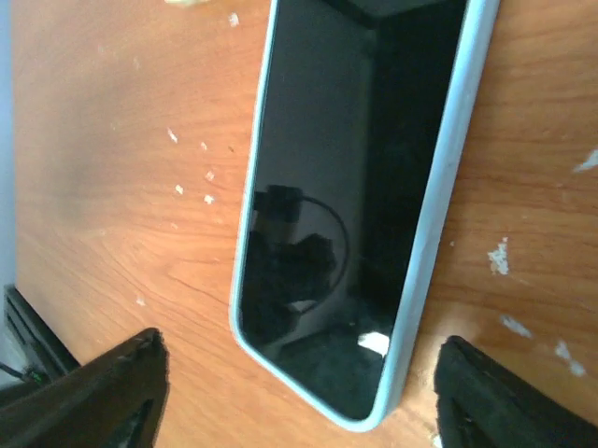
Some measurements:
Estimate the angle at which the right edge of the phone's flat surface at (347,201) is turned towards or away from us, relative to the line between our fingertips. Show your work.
Normal (right, down, forward): [-0.70, 0.04, -0.72]
Line between the fingertips: [1.00, -0.01, -0.02]
Result: Towards by 43 degrees

